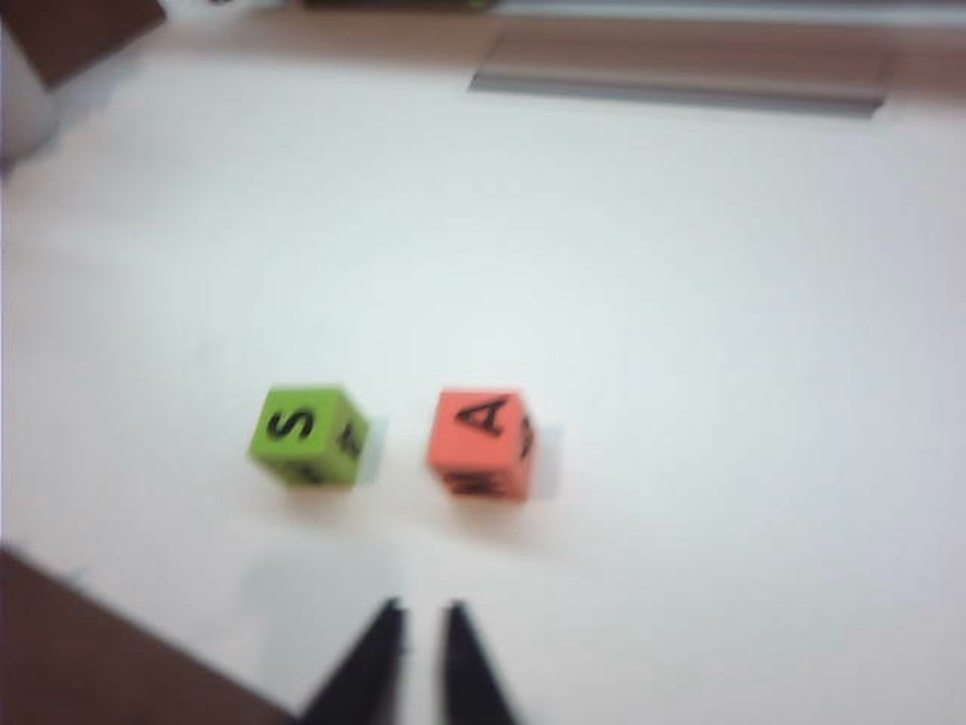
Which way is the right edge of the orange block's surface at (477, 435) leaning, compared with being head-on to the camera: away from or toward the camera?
Toward.
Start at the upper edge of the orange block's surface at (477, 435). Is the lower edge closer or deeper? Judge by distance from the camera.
Closer.
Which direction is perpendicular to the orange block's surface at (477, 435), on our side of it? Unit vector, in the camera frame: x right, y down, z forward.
(-0.25, -0.54, -0.80)
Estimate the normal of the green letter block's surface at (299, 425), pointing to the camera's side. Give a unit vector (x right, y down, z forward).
(-0.23, -0.58, -0.78)
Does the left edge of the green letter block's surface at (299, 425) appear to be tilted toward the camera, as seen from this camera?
Nope.
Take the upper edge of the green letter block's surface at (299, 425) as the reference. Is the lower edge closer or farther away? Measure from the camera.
Closer.
